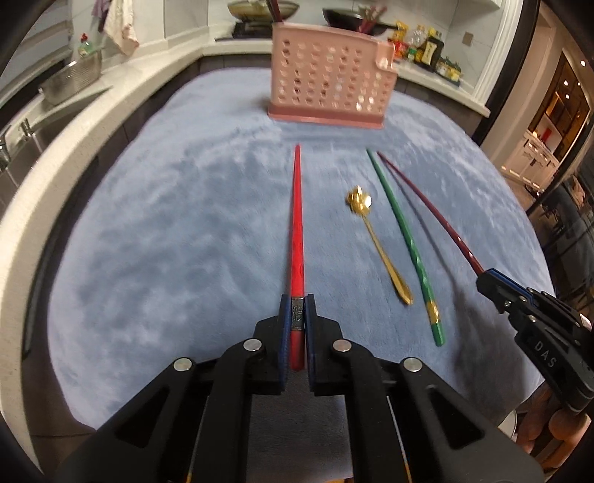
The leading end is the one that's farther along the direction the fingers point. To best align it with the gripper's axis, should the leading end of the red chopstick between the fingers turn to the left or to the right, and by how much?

0°

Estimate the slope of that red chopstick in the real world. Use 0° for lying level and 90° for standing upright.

14°

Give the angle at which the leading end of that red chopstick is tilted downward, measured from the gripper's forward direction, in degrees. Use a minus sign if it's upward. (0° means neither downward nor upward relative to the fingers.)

-28

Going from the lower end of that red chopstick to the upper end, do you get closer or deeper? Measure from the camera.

Deeper

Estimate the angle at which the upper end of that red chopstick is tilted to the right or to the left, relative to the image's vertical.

0°

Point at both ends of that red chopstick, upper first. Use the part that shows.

<297, 144> and <298, 370>

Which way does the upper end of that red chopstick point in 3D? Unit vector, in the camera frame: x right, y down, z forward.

x=0.00, y=-0.69, z=0.73

